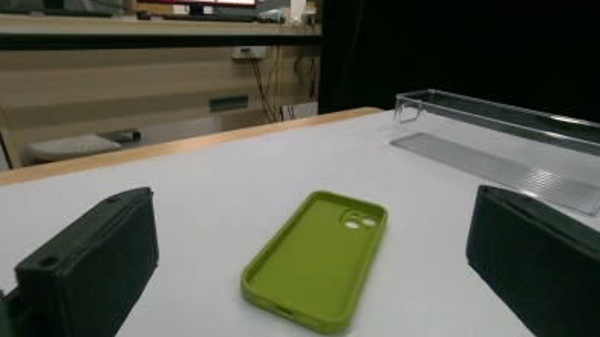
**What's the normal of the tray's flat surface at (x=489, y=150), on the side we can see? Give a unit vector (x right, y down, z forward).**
x=-0.74, y=0.24, z=-0.63

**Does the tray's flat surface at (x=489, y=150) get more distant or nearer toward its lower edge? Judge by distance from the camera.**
More distant

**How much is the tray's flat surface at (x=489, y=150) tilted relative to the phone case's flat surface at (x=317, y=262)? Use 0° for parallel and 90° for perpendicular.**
89°

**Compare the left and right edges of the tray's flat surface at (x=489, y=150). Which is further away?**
Left

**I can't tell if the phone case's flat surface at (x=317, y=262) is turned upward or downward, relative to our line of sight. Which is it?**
Up

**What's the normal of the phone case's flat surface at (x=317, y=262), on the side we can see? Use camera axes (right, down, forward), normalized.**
x=0.08, y=-0.90, z=-0.42

